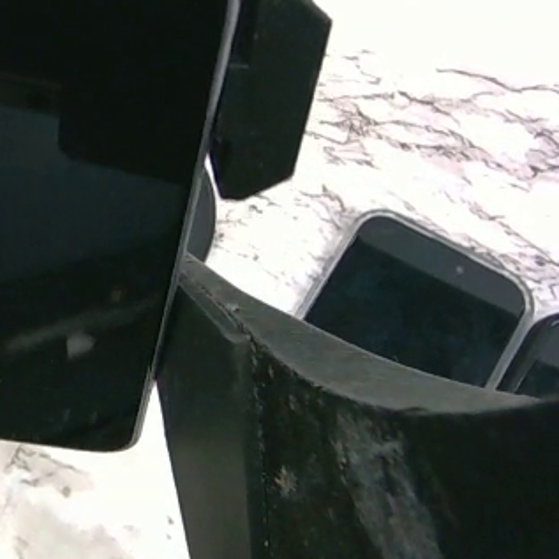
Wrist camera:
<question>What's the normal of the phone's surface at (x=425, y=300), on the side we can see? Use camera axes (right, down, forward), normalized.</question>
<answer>x=0.15, y=-0.23, z=-0.96</answer>
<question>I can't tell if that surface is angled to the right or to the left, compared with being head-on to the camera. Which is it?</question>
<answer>Right.</answer>
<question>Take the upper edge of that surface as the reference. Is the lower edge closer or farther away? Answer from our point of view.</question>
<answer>Closer.</answer>
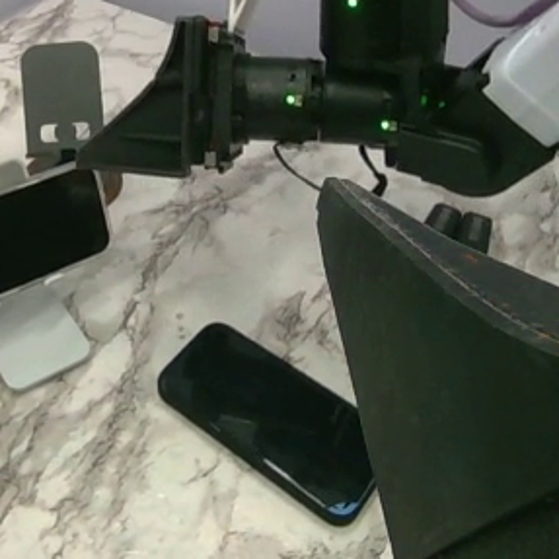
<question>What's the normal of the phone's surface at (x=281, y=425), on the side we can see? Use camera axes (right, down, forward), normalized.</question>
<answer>x=0.10, y=-0.66, z=-0.75</answer>
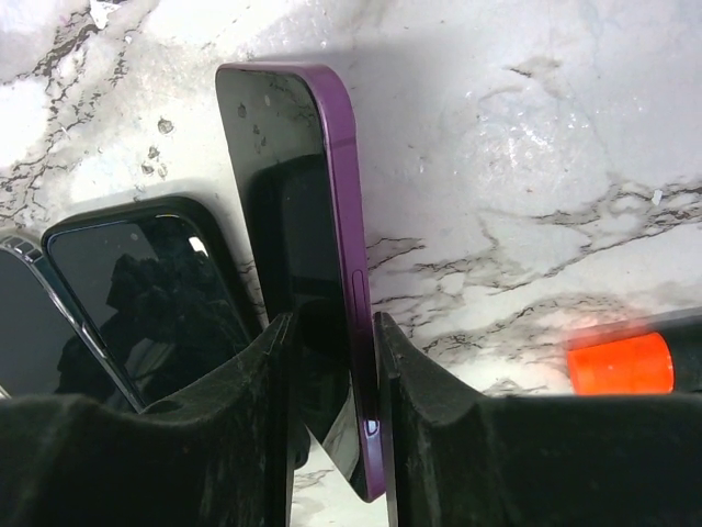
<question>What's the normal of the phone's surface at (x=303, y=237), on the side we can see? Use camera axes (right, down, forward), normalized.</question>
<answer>x=-0.81, y=0.32, z=-0.50</answer>
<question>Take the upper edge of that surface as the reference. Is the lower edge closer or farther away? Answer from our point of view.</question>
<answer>Farther away.</answer>
